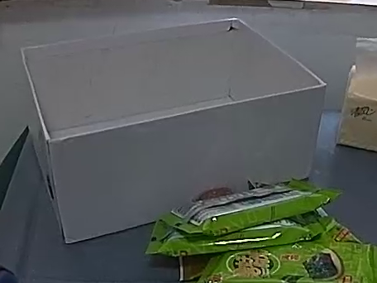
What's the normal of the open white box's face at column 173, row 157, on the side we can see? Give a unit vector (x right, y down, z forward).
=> x=0.40, y=0.52, z=-0.76
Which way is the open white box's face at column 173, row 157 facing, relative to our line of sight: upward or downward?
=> Downward.
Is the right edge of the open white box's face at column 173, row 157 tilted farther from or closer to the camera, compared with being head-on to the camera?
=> Farther from the camera.
